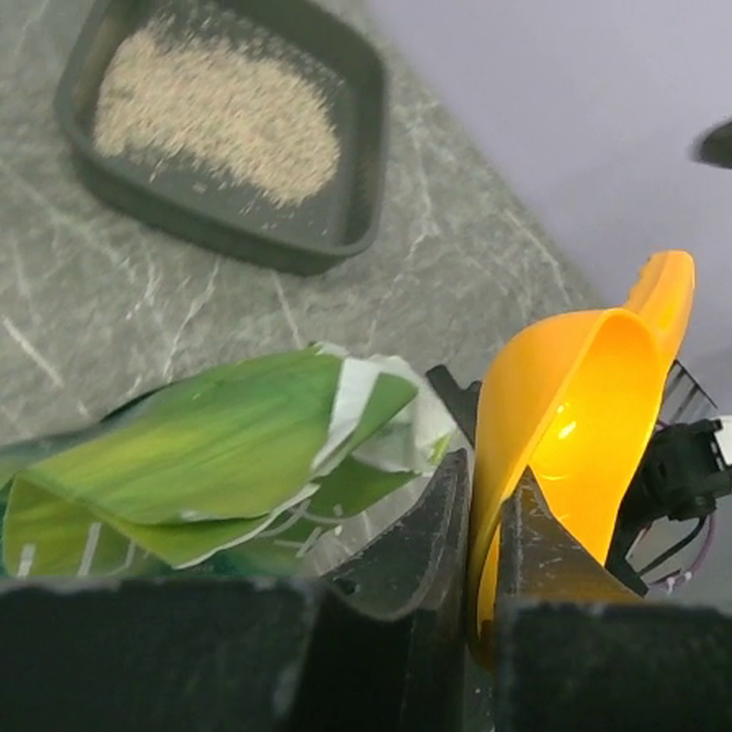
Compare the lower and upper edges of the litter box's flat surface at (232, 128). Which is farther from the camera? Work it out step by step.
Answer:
Normal (right, down, forward): (0.42, -0.47, -0.78)
Result: upper
